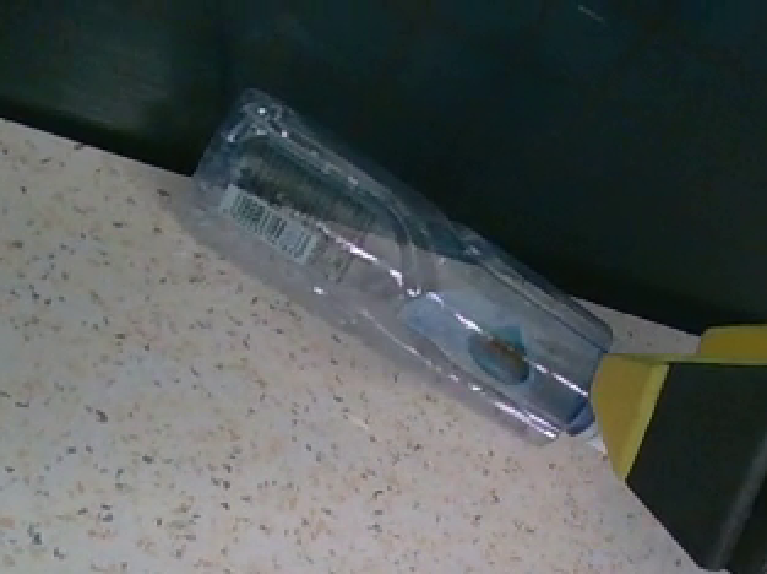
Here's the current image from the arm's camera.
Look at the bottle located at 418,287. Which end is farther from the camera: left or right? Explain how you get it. Ends: left 207,148; right 605,410
Axis, right to left (right, down, forward): x=-0.82, y=-0.50, z=-0.26
Result: the right end
